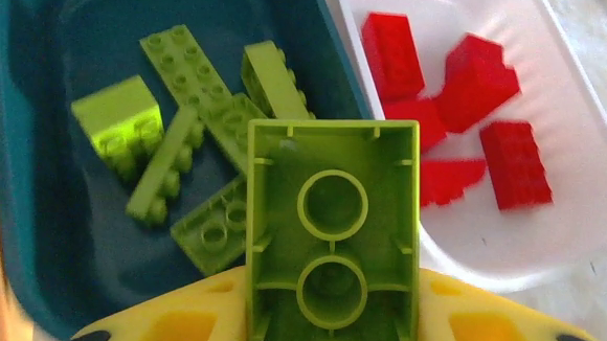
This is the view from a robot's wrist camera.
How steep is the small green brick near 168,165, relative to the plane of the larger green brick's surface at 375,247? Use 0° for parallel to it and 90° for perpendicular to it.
21°

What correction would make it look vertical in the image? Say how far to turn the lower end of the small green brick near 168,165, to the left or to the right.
turn it right by 27°

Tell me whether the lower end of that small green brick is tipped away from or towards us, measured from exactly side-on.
towards

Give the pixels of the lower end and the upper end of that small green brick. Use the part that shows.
138,223 and 197,110

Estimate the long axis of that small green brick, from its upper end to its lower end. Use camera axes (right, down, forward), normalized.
(-0.30, 0.87, -0.39)

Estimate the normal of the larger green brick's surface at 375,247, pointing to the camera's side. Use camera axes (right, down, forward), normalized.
(-0.11, -0.06, -0.99)

